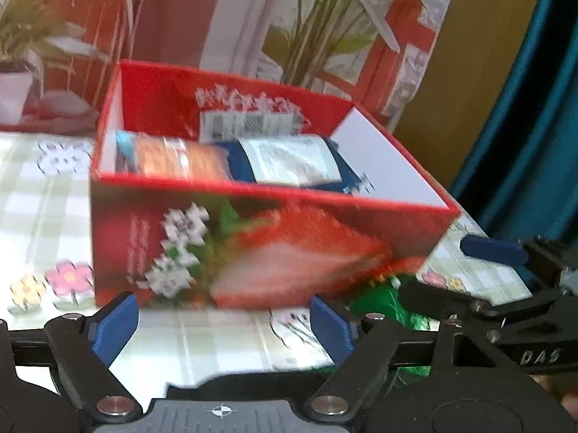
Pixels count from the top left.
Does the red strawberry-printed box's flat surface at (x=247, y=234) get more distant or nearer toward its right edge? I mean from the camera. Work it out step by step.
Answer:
Normal (right, down, forward): x=0.30, y=0.65, z=-0.70
Result: More distant
